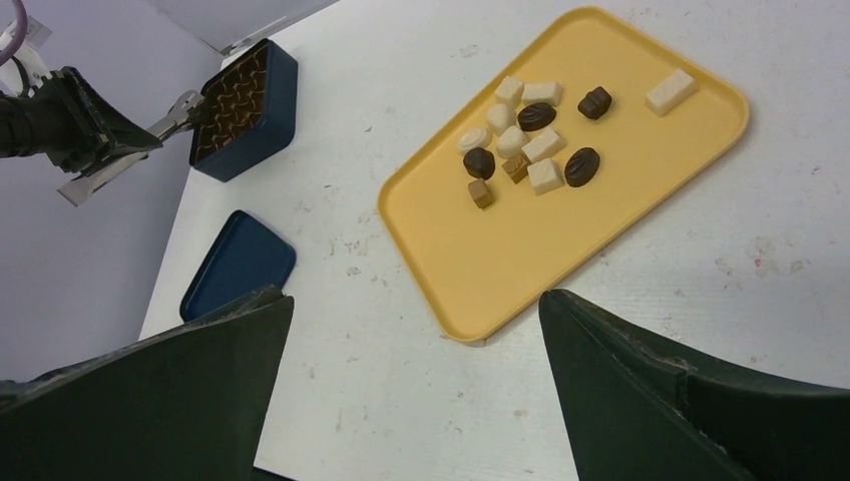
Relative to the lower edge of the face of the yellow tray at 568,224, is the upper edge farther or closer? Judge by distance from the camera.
farther
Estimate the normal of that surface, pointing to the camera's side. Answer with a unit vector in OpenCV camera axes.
[-0.54, -0.31, -0.78]
